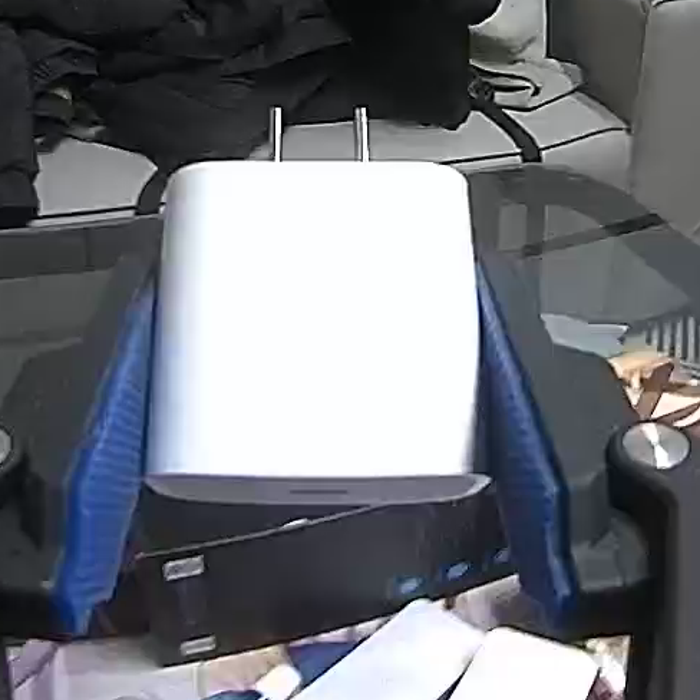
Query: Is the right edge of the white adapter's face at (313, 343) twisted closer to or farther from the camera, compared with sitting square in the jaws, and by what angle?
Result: 1° closer
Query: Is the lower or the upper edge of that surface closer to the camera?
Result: Lower
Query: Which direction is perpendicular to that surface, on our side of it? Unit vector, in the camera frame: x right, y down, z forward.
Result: (0.03, -0.21, -0.98)
